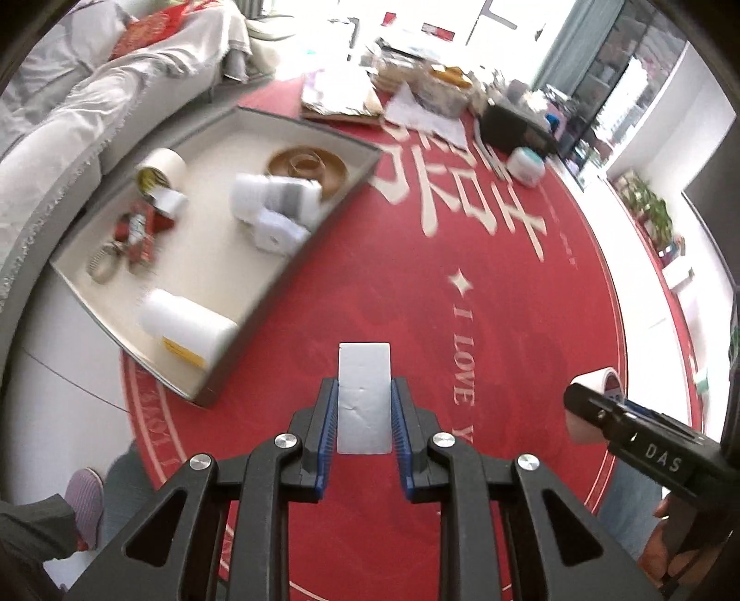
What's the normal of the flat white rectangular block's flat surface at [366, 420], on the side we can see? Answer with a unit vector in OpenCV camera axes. x=0.04, y=-0.33, z=-0.94
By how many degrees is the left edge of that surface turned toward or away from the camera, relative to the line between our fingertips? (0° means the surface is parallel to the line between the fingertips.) 0°
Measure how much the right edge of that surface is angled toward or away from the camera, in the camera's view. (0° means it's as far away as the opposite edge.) 1° away from the camera
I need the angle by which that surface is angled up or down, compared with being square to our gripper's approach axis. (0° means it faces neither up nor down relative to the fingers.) 32° up
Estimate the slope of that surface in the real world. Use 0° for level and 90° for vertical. 15°
